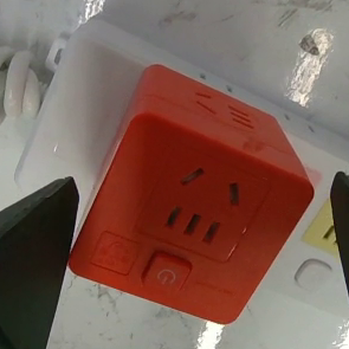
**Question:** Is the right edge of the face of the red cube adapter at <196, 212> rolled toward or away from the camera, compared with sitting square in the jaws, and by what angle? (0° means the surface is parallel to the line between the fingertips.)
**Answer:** away by 4°

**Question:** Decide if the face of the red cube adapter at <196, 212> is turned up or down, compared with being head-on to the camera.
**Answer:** down

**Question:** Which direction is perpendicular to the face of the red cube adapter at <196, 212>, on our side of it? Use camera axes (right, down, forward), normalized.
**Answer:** [0.00, 0.43, -0.90]

